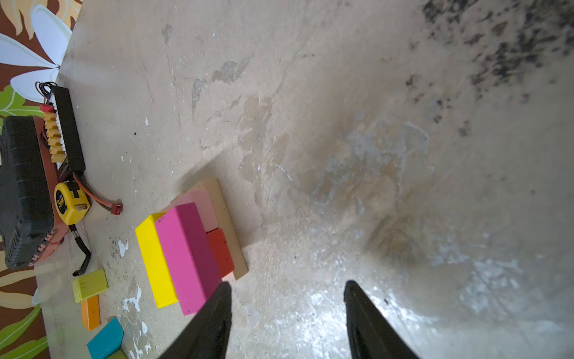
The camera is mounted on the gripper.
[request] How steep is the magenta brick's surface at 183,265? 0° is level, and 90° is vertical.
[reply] 1 degree.
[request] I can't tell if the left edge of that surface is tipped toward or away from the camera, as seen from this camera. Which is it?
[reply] Away.
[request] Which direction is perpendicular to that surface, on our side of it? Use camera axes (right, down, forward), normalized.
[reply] (-0.48, 0.07, -0.88)
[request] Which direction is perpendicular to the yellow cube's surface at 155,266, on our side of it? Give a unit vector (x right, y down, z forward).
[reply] (-0.49, 0.08, -0.87)
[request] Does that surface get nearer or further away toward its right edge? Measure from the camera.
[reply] Nearer.
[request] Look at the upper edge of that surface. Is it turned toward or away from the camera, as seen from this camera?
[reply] Toward.
